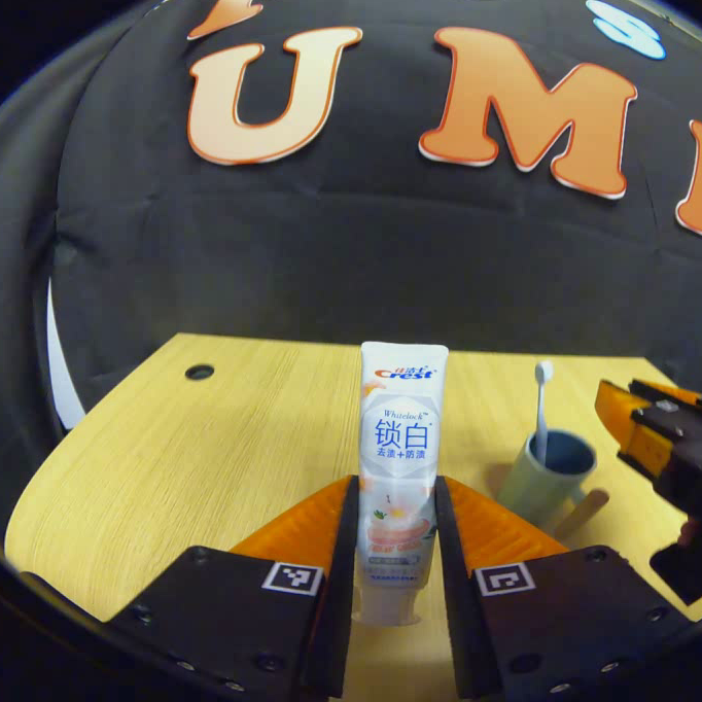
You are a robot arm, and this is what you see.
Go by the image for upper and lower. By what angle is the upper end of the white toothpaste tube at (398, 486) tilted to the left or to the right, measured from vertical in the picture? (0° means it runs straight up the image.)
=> 3 degrees right
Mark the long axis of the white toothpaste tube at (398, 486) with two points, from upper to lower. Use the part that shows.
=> (404, 343) and (391, 625)
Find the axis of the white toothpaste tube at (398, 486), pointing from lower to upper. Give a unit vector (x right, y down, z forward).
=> (0.07, -0.98, 0.20)
